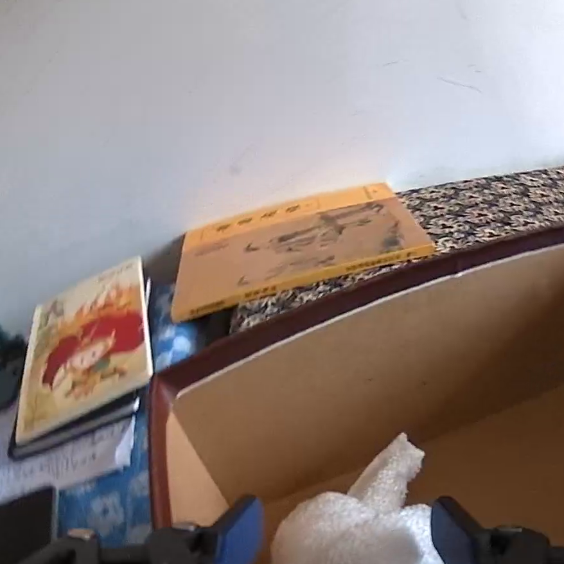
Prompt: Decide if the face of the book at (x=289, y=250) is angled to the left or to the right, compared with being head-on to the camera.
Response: to the left

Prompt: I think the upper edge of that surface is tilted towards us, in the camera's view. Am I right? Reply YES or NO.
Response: NO

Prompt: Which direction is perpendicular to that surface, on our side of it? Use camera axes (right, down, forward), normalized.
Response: (-0.25, -0.81, -0.54)

